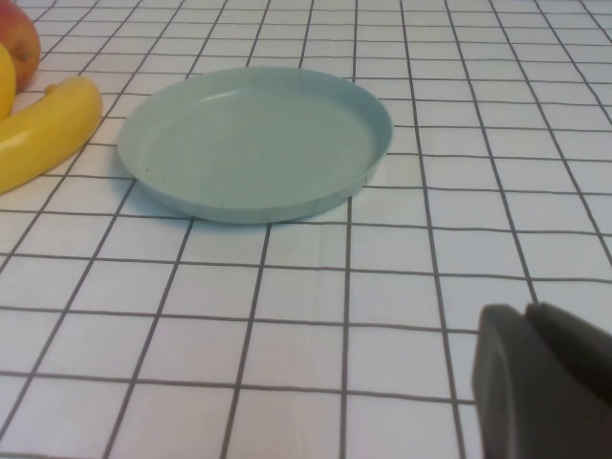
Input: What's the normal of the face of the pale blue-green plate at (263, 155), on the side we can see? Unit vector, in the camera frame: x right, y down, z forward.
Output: (-0.01, -0.75, -0.66)
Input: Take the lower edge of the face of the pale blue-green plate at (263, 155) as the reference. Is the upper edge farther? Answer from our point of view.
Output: Yes.
